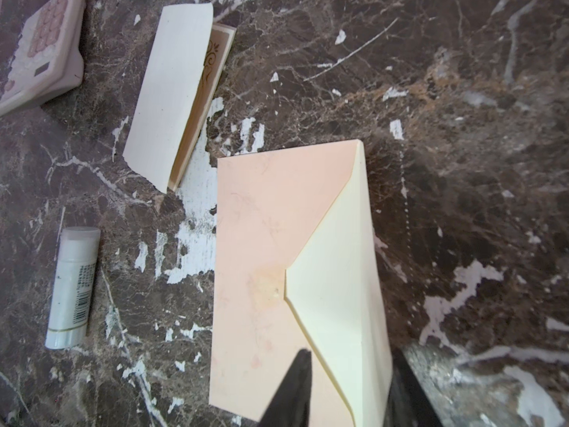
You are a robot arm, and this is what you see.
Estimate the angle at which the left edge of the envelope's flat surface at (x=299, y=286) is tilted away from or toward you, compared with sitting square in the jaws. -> 24° away.
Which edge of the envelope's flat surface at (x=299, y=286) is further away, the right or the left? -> Left.
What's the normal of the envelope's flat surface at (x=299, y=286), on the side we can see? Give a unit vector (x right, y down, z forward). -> x=-0.60, y=-0.02, z=-0.80
